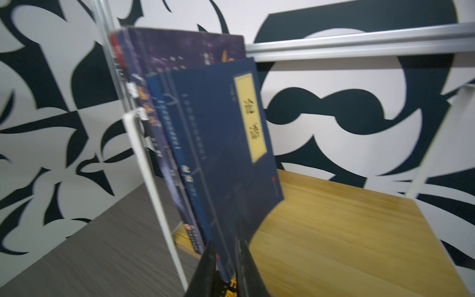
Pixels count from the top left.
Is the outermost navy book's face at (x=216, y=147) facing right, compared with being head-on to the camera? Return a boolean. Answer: True
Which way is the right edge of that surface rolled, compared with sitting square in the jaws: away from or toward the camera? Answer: Away from the camera
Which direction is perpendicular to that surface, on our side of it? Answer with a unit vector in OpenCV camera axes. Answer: x=0.77, y=0.02, z=-0.64
